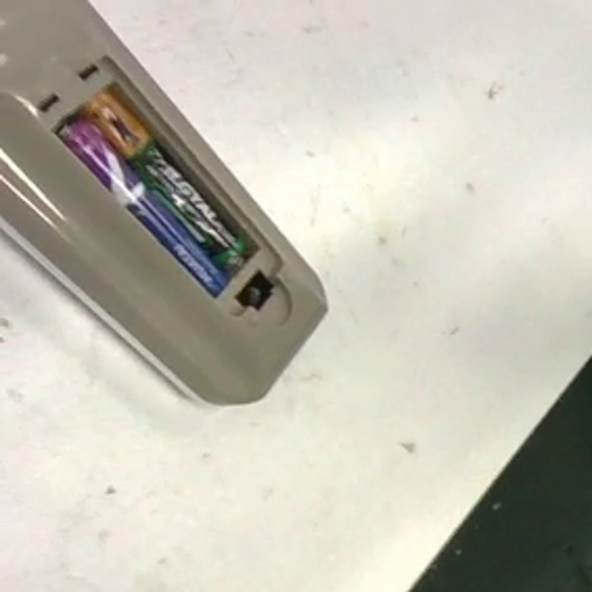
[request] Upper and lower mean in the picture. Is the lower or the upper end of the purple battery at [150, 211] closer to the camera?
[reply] Upper
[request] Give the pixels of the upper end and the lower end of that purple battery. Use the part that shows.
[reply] [66, 122] and [223, 291]
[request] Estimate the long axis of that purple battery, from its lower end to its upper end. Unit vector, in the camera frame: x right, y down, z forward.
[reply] (-0.53, -0.75, -0.39)
